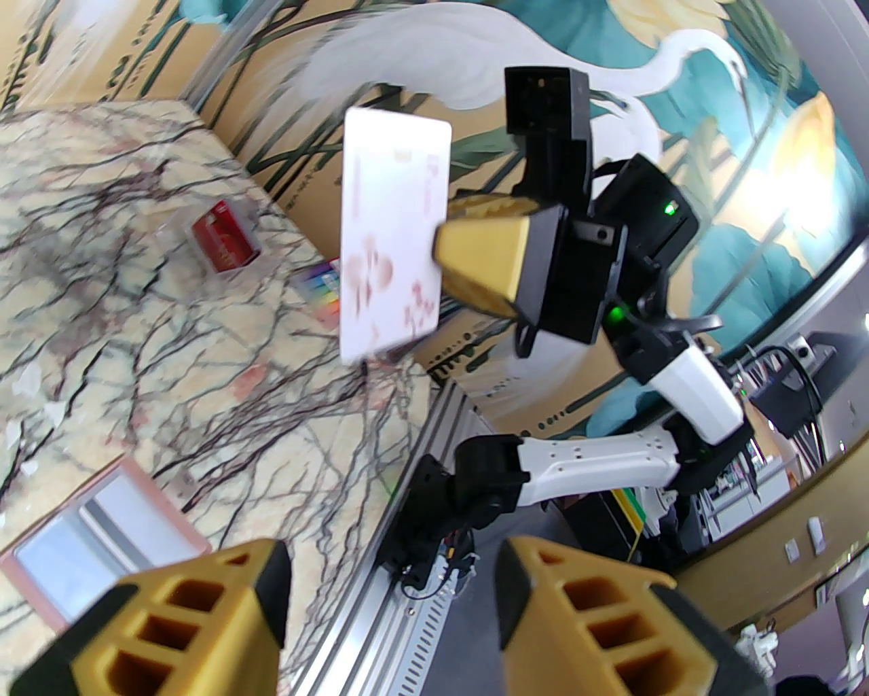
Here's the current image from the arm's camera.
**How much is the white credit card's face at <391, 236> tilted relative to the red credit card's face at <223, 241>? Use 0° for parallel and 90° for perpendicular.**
54 degrees

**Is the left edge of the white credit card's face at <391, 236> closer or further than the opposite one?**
Closer

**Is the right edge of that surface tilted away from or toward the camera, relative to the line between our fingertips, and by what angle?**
41 degrees away

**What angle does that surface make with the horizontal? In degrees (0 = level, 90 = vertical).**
50 degrees

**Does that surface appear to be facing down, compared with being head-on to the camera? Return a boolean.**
True

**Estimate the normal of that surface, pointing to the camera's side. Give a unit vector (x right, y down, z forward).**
x=0.75, y=0.29, z=-0.60

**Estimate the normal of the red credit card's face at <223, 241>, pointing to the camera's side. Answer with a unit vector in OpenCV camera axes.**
x=0.00, y=-0.04, z=-1.00

